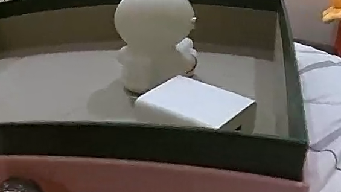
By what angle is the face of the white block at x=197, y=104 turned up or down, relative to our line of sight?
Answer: 59° up.
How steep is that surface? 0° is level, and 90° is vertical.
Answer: 3°.
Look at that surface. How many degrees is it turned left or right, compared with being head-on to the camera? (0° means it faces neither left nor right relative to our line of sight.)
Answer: 1° left.
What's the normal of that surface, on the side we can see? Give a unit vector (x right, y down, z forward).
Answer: [-0.06, -0.87, -0.49]
